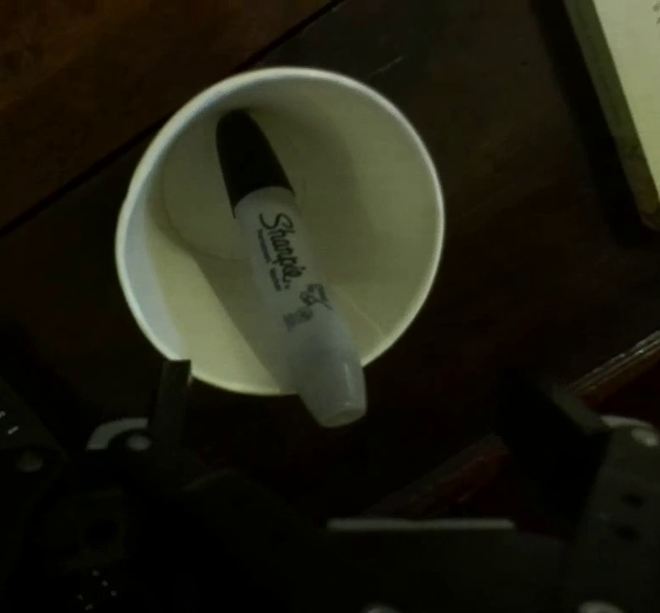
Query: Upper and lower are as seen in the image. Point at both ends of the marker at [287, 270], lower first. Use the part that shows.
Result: [345, 424] and [229, 113]
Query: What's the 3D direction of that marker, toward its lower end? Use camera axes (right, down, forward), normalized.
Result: x=0.31, y=0.76, z=-0.57
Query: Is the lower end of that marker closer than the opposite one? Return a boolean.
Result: True
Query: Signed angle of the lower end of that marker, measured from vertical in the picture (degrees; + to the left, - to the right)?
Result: -21
